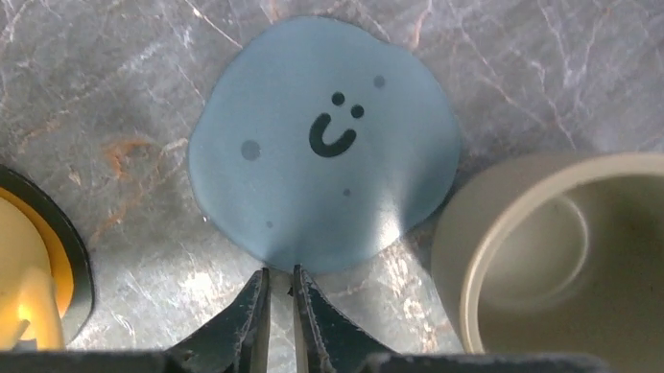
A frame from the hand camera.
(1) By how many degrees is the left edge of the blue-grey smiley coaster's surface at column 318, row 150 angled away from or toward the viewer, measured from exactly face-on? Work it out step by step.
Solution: Normal (right, down, forward): x=0.00, y=0.14, z=-0.99
Result: 2° away.
